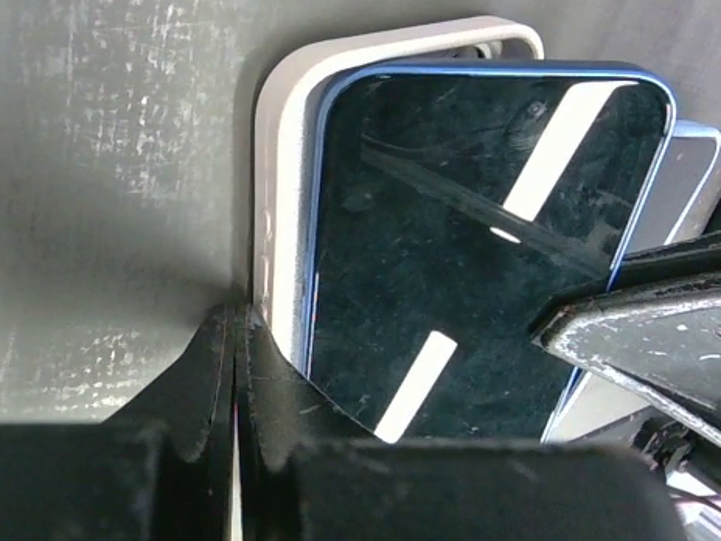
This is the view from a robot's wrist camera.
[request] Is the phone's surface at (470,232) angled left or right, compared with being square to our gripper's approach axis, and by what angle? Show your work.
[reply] Normal (right, down, forward): (0.29, 0.53, -0.80)
Fingers: (-0.12, -0.79, 0.60)
Result: 8° right
